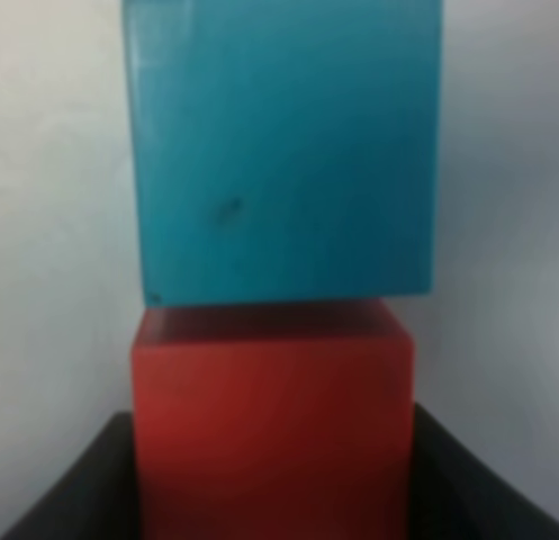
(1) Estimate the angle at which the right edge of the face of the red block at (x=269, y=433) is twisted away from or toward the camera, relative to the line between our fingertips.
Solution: 2° away
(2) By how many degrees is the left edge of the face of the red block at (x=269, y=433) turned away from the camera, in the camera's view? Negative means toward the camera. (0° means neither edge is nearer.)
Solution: -5
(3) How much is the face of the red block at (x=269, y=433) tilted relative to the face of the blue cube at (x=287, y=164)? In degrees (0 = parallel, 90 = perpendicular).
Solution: 1°
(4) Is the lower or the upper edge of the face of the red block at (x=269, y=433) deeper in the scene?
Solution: Lower
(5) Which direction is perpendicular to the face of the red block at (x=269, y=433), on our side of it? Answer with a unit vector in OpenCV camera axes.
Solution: (0.10, 0.22, -0.97)
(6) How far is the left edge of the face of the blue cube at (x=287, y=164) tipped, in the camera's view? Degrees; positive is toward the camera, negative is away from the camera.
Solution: 8
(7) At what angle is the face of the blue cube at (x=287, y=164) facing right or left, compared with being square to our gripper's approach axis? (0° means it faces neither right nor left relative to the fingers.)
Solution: 3° right
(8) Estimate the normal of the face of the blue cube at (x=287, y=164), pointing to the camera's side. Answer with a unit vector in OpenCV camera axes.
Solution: (0.12, 0.22, -0.97)
